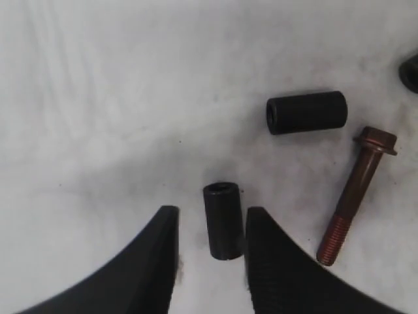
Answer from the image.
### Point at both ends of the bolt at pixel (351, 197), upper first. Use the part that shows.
(380, 130) and (323, 264)

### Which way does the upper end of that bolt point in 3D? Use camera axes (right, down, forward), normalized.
(0.31, -0.93, -0.21)

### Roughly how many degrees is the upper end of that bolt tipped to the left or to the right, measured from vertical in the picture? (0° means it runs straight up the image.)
Right by 23 deg

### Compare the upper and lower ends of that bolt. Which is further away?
Lower

